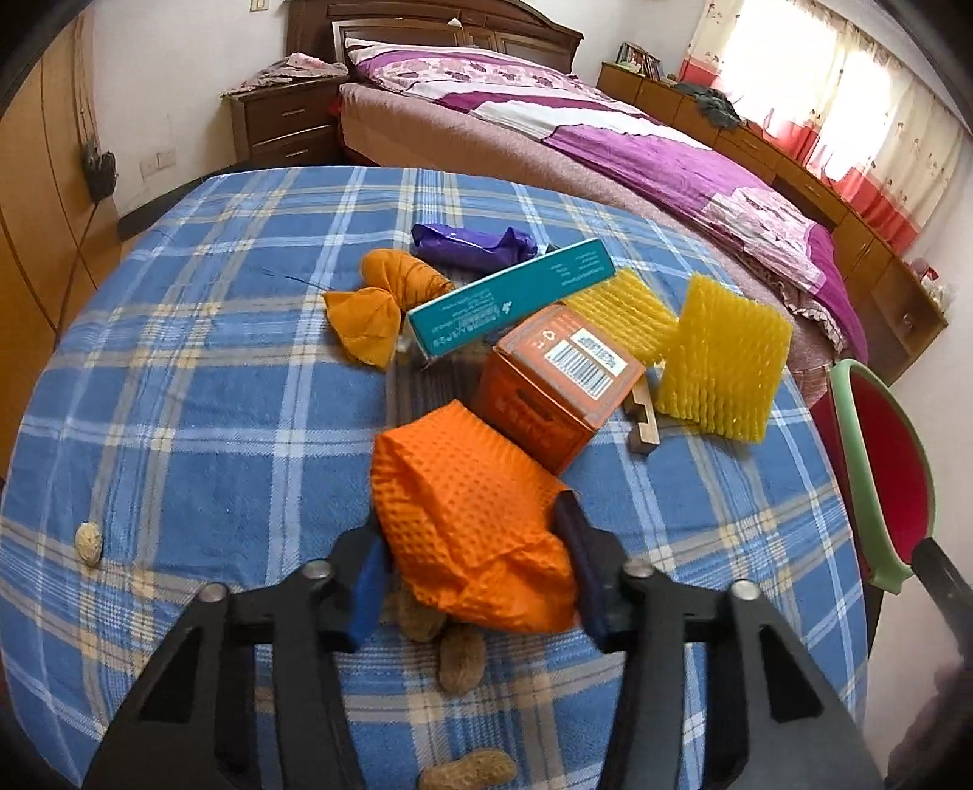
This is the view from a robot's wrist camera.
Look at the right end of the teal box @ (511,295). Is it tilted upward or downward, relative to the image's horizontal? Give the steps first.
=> Ends: right (609,253); left (415,341)
Result: upward
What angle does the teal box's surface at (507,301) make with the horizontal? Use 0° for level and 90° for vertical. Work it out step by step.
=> Normal (right, down, forward): [0.25, -0.01, -0.97]
Up: [0.20, -0.57, -0.80]
Result: 34 deg
